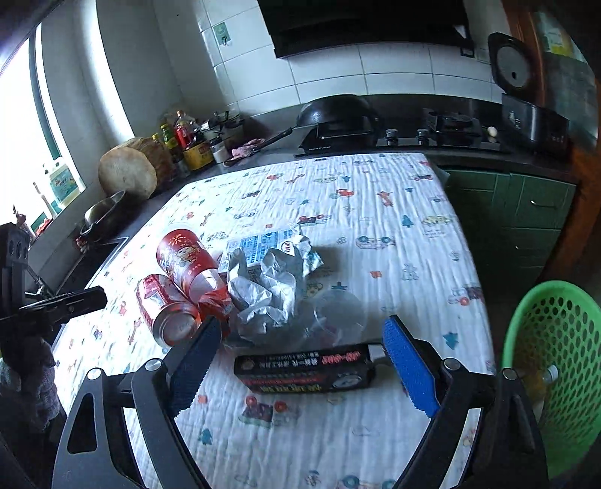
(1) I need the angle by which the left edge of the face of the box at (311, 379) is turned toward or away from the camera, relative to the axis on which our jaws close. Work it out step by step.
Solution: Normal (right, down, forward): [-0.04, 0.49, -0.87]
Line between the fingertips: [1.00, 0.00, 0.01]
Result: 3 degrees away from the camera
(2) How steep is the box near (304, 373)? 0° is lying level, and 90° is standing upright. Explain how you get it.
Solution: Ends: right (374, 363); left (234, 375)
Axis, left to right (right, down, forward): [0.97, -0.19, -0.14]
Up: [-0.24, -0.75, -0.62]
Result: 0 degrees
